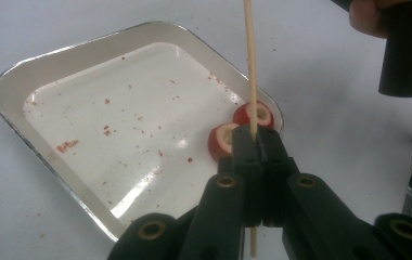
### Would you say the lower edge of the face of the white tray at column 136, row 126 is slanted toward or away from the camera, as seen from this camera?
toward

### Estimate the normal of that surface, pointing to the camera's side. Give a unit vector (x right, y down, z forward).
[0.23, -0.53, -0.82]

